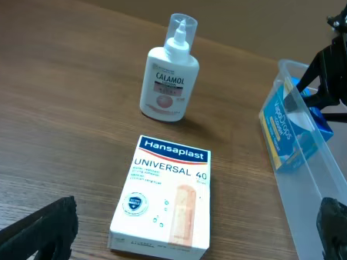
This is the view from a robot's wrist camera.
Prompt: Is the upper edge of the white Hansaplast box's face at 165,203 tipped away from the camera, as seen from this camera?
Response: yes

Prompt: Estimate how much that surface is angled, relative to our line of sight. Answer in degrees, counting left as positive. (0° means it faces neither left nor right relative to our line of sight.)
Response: -10

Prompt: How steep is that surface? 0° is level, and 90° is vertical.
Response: 2°

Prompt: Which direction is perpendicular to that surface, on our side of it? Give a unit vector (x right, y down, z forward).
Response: x=0.19, y=-0.67, z=-0.72

